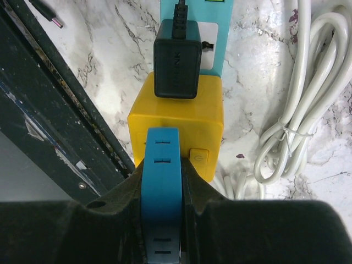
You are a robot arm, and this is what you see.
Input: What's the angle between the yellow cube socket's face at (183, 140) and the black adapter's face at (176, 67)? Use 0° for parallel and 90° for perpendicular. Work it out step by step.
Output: Normal (right, down, forward): (-0.12, 0.61, -0.78)
Other normal: (-0.11, 0.61, -0.78)
Result: 1°
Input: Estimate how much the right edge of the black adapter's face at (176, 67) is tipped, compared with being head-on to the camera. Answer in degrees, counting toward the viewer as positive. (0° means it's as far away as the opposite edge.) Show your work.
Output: Normal (right, down, forward): (-0.11, 0.61, -0.78)
Result: 7
